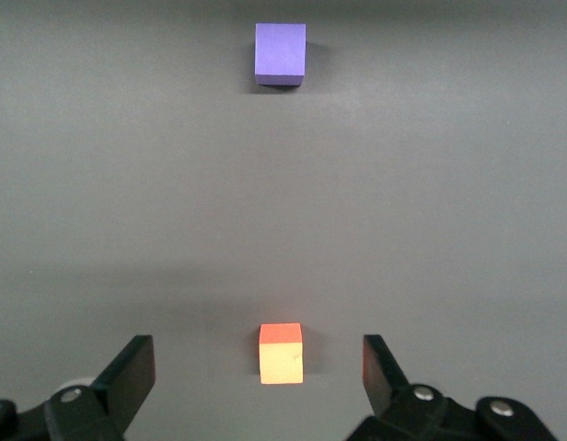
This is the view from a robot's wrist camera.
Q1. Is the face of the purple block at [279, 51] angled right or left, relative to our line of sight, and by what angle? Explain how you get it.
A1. Normal (right, down, forward): x=-0.01, y=0.14, z=-0.99
Result: 2 deg left

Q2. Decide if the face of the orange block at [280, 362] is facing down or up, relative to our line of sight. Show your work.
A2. Normal (right, down, forward): x=0.02, y=0.11, z=-0.99
Result: Down

